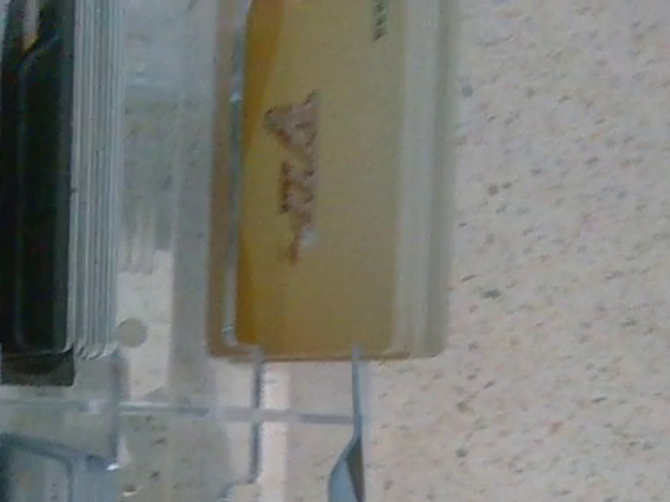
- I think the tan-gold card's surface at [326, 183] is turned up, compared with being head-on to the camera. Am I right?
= yes
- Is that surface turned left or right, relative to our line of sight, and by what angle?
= left by 44°
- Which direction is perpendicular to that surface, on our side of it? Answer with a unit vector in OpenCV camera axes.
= [-0.67, -0.19, -0.72]
